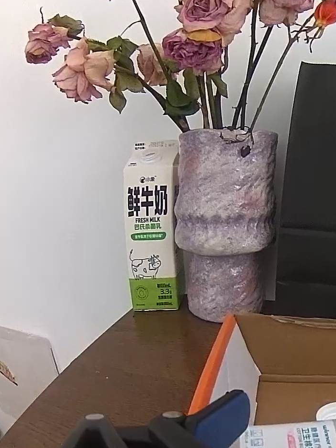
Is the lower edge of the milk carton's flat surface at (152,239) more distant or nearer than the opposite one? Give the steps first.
Normal (right, down, forward): x=-0.22, y=0.16, z=-0.96
Result: More distant.

